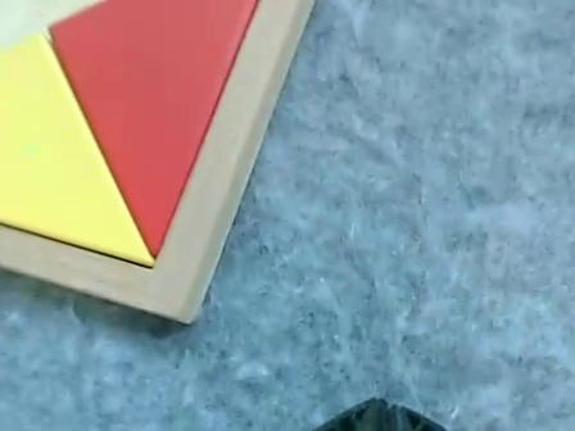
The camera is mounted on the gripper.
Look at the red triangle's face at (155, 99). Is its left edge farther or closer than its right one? farther
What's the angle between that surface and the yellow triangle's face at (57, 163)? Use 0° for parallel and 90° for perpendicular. 1 degree
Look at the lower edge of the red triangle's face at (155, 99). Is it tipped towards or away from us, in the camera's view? towards
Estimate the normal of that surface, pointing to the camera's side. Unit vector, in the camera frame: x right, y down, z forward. [-0.22, -0.32, -0.92]
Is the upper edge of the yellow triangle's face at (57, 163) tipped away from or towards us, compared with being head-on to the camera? away
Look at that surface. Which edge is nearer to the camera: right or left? right
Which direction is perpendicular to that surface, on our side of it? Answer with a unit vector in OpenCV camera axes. [-0.22, -0.32, -0.92]
